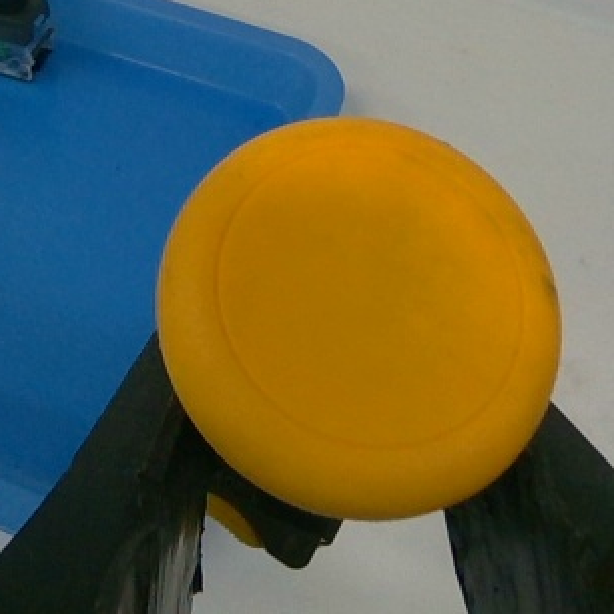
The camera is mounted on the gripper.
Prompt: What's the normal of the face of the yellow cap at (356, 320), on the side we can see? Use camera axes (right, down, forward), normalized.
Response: x=0.13, y=-0.30, z=-0.94

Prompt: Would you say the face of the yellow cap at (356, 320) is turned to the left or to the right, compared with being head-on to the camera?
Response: to the right

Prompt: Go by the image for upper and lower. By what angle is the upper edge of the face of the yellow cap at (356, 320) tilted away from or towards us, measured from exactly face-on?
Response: 17 degrees away from us

